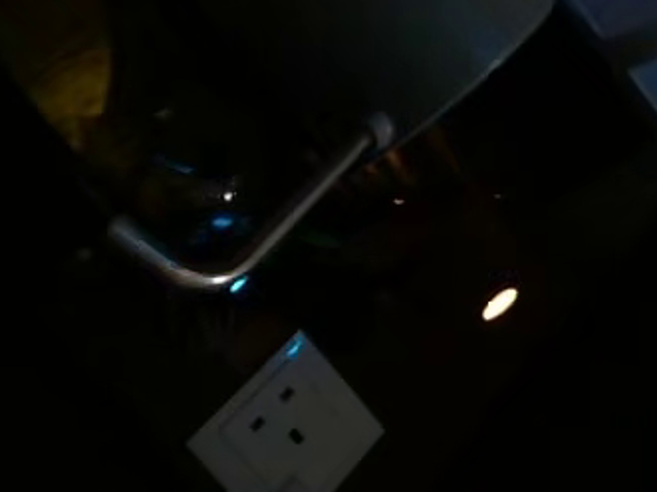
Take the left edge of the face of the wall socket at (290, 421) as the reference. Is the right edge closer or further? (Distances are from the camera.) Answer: further
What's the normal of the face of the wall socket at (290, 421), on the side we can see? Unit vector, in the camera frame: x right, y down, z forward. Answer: (0.31, -0.03, -0.95)
